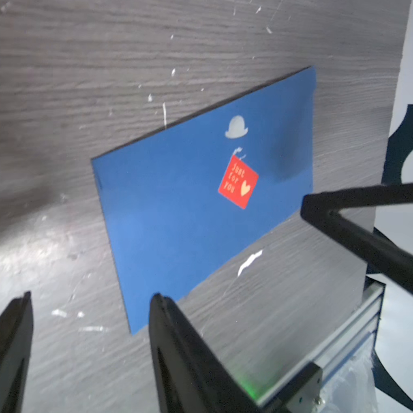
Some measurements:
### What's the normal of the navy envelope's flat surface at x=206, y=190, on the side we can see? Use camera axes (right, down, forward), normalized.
x=0.78, y=0.26, z=-0.56

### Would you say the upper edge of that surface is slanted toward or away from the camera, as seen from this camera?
toward the camera

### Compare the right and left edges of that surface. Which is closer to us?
the left edge

